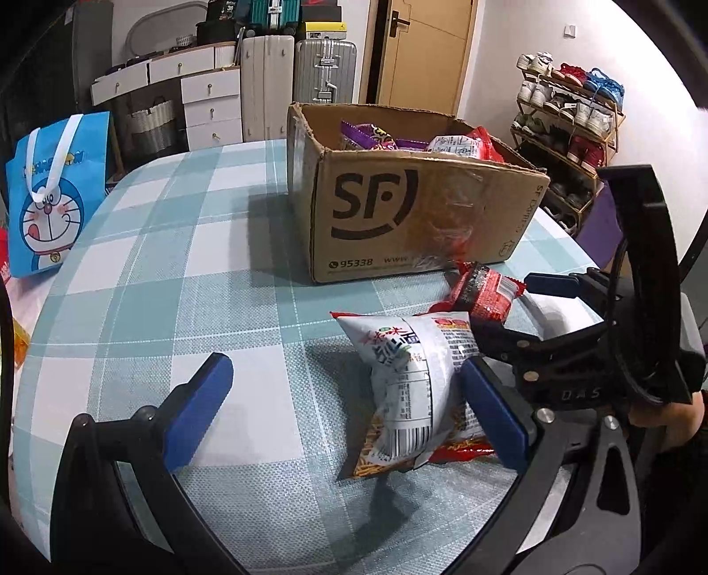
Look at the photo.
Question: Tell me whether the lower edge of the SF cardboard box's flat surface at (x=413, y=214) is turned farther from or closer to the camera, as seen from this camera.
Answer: farther from the camera

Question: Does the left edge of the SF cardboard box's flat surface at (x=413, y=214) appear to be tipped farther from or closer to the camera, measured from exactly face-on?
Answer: closer to the camera

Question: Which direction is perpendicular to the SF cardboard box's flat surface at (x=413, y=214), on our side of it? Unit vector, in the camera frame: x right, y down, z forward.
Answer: (0.25, 0.75, -0.61)

